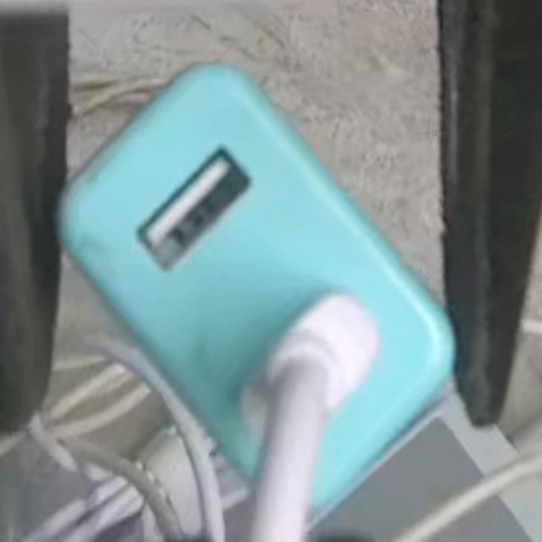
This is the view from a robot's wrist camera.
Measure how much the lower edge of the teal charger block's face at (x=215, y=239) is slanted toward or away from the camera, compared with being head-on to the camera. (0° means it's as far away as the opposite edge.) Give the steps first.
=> Normal (right, down, forward): (-0.06, 0.02, -1.00)
Result: 0°.
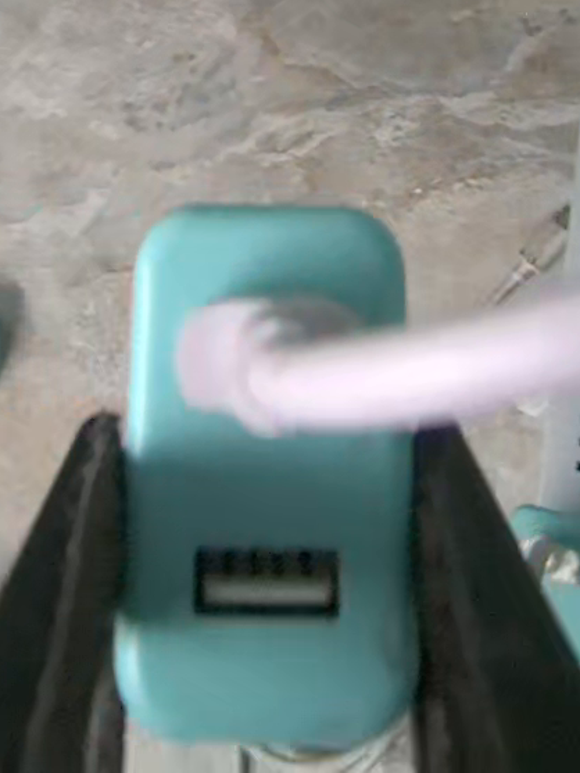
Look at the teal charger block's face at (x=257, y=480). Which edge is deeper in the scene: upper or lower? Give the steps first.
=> Normal (right, down, forward): (-0.03, 0.30, -0.95)
Result: Lower.
